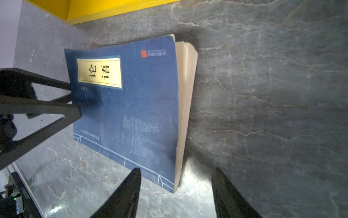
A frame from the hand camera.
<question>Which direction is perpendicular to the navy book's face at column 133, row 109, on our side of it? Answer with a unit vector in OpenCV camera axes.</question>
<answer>(-0.46, 0.14, -0.88)</answer>
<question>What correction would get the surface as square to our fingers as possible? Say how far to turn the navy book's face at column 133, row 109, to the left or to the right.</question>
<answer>Turn it to the right by 28 deg</answer>
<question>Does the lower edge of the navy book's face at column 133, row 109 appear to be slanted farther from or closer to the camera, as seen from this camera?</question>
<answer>Farther from the camera</answer>
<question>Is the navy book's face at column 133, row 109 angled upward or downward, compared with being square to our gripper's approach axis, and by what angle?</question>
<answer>Upward by 19 deg</answer>
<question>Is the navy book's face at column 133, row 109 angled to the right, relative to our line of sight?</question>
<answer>No</answer>
